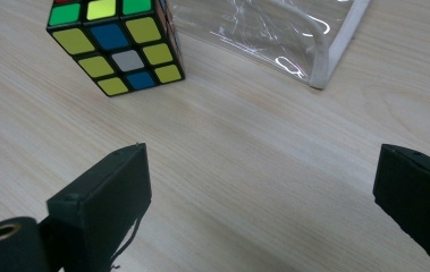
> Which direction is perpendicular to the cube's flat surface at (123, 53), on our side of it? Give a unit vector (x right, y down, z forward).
x=0.17, y=0.84, z=-0.51
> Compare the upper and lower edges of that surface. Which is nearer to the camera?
upper
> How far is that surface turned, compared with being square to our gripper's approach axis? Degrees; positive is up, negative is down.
-42
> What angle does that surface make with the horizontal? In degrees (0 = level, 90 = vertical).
87°
